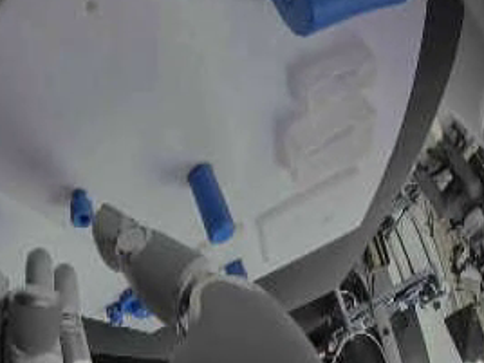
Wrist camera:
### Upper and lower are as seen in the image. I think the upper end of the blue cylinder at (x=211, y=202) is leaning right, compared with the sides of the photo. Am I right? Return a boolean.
false

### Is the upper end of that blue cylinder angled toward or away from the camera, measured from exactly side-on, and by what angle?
33° away from the camera

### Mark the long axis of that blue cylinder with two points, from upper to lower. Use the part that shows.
(x=196, y=166) and (x=224, y=240)

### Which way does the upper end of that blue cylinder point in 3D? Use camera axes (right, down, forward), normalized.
[-0.41, -0.73, 0.55]

